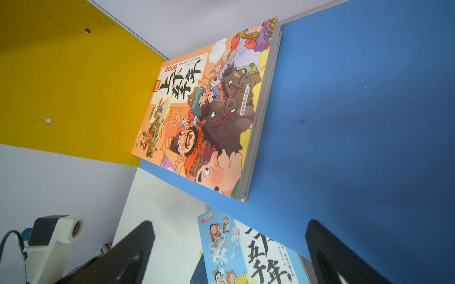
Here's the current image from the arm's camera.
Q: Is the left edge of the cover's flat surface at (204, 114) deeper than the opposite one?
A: Yep.
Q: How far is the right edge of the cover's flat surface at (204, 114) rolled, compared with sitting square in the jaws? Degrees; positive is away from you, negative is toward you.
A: -37
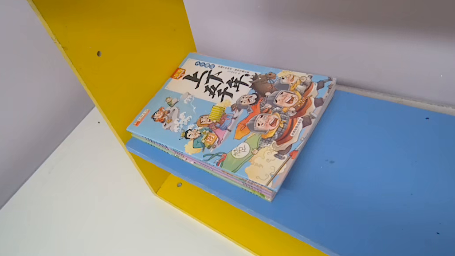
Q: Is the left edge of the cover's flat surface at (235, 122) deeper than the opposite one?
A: Yep.
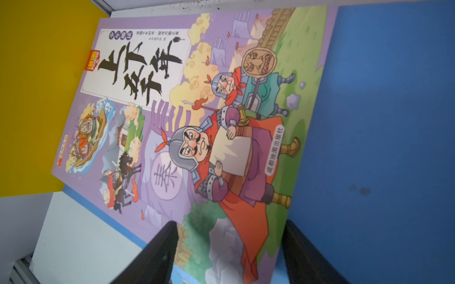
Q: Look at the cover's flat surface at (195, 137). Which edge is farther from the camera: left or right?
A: Left.
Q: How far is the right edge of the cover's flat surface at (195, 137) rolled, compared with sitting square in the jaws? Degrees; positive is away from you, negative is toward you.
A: -20
